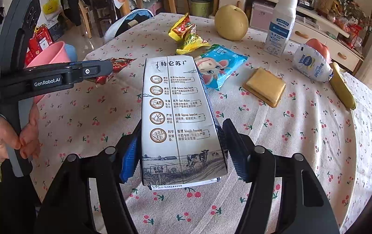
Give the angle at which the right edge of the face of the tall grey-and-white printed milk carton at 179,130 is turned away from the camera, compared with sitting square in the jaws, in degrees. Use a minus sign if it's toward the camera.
2
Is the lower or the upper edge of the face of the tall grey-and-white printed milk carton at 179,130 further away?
the upper edge
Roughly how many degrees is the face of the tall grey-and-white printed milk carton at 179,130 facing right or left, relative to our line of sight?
0 degrees
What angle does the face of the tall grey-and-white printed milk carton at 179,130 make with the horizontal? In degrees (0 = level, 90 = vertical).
6 degrees
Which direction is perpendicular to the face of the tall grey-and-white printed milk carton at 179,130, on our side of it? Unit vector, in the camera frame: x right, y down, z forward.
x=0.04, y=-0.49, z=-0.87
